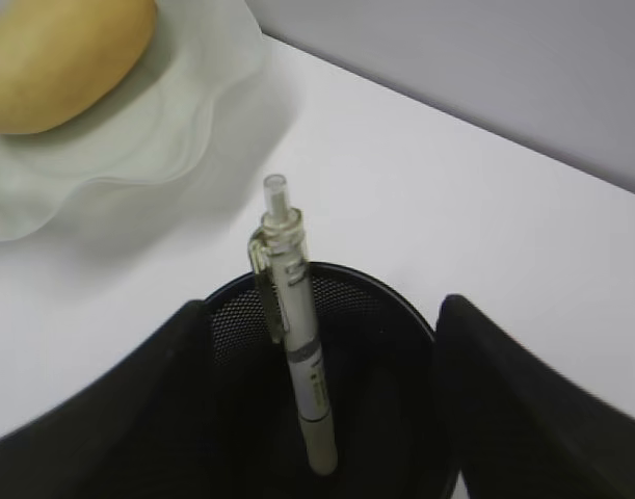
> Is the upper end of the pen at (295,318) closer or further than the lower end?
closer
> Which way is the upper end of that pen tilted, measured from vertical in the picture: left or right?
left
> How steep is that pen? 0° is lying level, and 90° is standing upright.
62°
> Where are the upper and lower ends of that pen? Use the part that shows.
(266,176) and (326,475)
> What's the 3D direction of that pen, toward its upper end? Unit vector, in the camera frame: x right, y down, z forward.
[-0.11, -0.77, -0.63]
